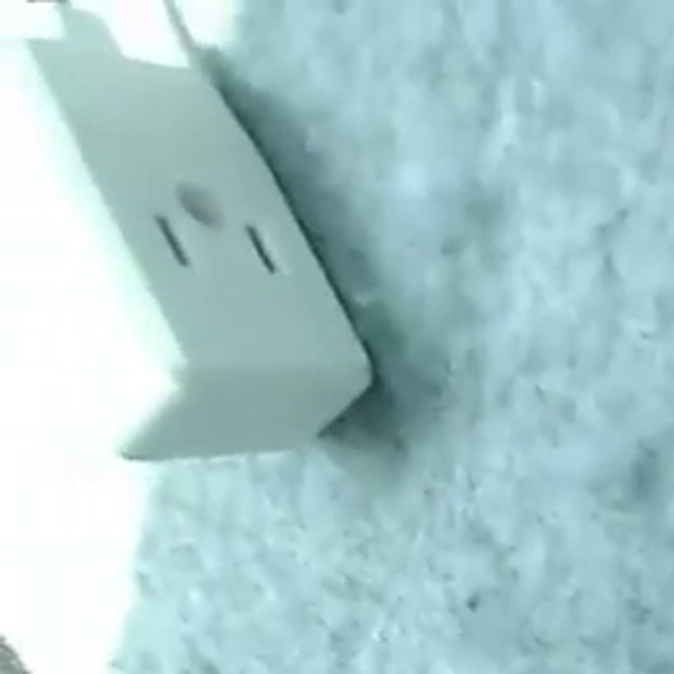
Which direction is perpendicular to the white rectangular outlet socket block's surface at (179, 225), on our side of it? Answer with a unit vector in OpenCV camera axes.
(0.42, -0.58, -0.70)
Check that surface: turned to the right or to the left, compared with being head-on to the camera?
To the right.
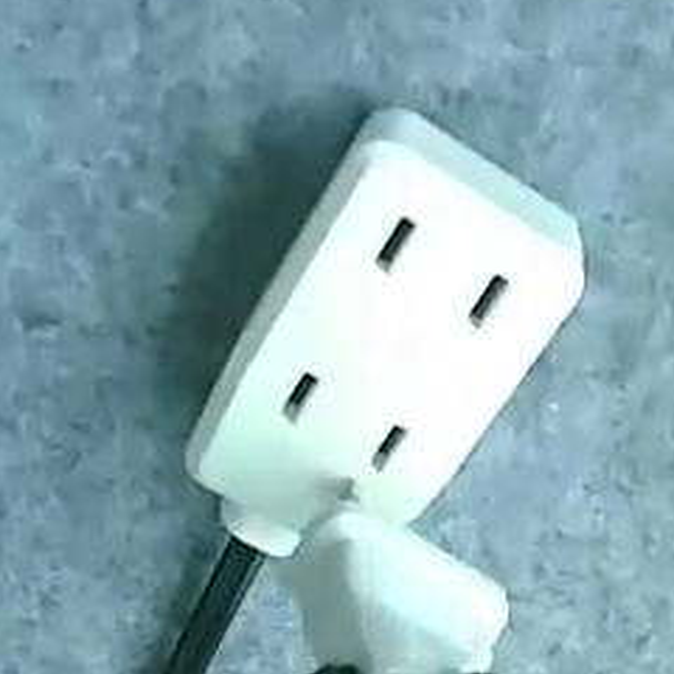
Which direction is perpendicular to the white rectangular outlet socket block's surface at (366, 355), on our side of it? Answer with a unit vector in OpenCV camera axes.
(-0.12, 0.35, -0.93)
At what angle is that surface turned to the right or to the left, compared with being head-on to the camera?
6 degrees to the left.
